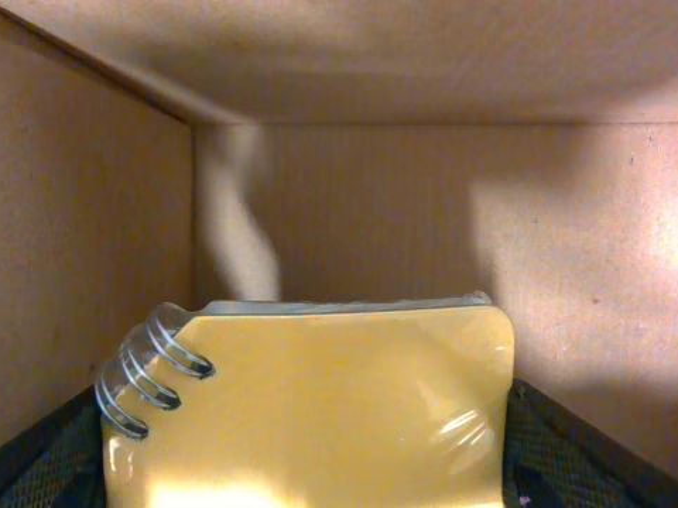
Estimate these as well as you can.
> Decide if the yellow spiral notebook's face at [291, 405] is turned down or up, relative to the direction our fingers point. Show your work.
Normal (right, down, forward): x=0.13, y=-0.01, z=-0.99
Fingers: x=-0.07, y=-0.42, z=0.91
Result: up
